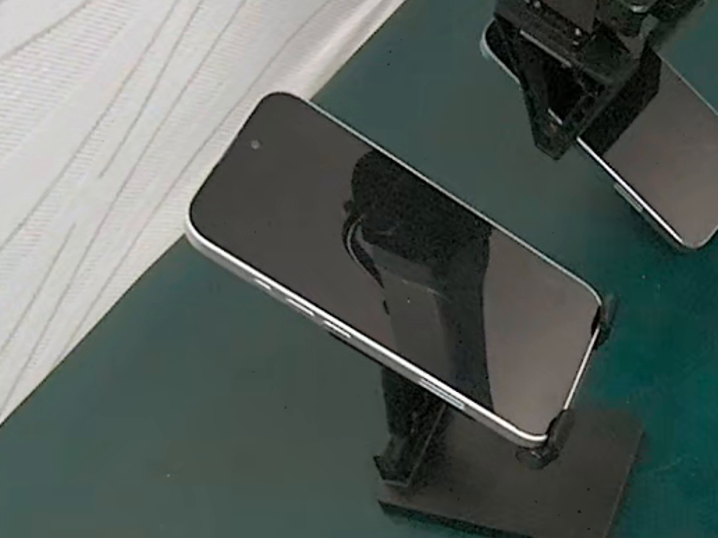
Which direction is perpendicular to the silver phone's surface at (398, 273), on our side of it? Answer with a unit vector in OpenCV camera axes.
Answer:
[0.22, -0.50, -0.84]
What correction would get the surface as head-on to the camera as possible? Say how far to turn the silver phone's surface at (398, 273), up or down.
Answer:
Turn it 31 degrees down.
